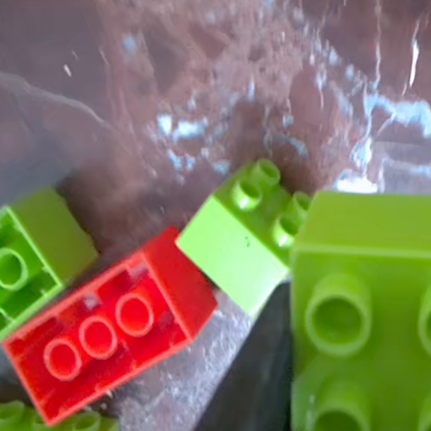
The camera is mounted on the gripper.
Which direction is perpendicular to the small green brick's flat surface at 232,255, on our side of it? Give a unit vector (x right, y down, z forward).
[-0.44, 0.39, -0.81]
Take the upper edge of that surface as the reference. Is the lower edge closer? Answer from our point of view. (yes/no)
No.
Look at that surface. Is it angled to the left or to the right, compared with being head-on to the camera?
To the left.
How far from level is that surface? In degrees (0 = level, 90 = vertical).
2°.
